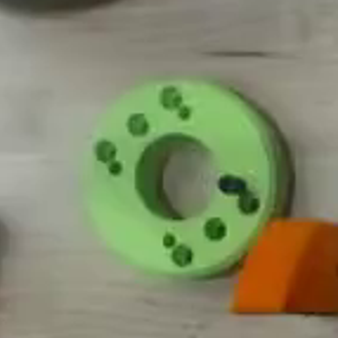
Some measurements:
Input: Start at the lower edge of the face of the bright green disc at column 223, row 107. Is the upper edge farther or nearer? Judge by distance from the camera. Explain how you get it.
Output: Normal (right, down, forward): x=-0.45, y=-0.14, z=-0.88
Result: Farther
